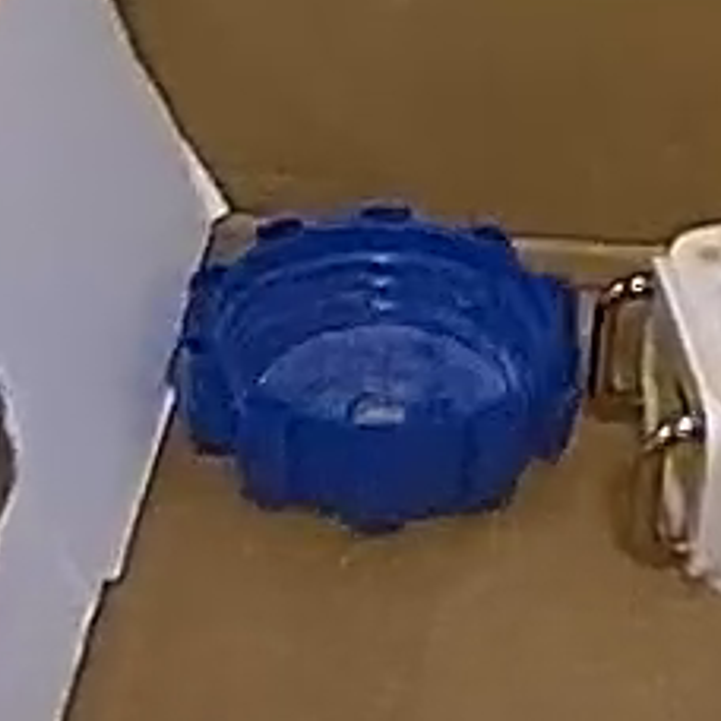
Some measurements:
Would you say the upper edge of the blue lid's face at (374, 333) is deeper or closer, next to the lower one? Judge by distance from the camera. Deeper.
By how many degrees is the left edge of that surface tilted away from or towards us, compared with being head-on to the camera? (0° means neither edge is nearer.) 3 deg away.
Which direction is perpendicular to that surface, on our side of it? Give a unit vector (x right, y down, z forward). x=-0.04, y=-0.66, z=-0.75
